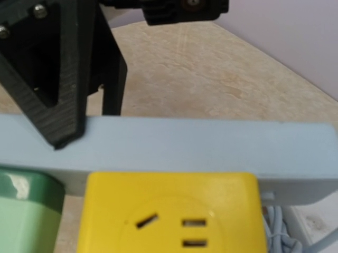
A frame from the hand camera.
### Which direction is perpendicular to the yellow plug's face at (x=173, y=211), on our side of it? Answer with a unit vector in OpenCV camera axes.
[0.00, -0.59, -0.81]

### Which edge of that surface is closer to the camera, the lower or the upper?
lower

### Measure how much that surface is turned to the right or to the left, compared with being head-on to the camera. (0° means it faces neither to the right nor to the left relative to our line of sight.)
1° right

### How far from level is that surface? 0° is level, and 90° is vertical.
10°

